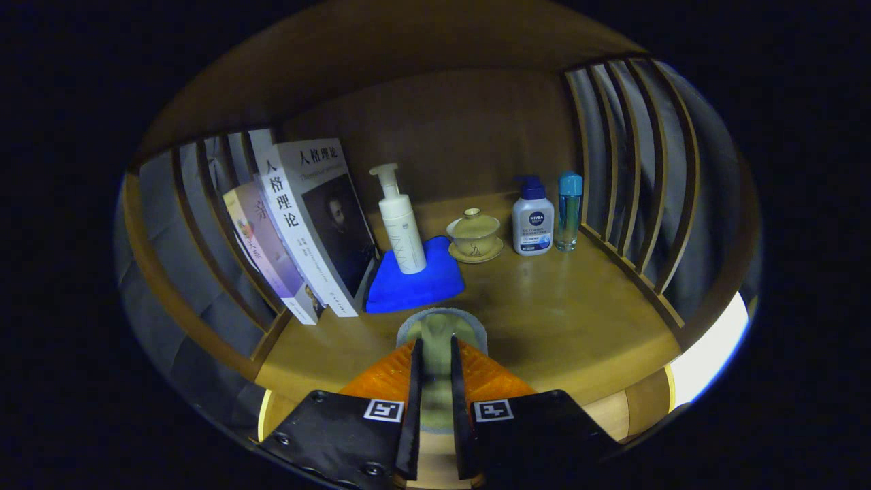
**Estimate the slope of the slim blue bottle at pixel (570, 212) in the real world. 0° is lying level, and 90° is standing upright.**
88°

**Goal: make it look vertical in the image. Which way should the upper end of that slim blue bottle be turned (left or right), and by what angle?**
turn it 4° left

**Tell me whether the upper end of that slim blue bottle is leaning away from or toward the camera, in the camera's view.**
toward the camera

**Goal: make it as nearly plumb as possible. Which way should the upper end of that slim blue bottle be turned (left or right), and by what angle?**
0°

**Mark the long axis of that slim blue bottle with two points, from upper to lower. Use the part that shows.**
(571, 171) and (565, 252)

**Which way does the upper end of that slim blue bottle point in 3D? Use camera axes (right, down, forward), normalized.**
[-0.23, -0.82, -0.52]

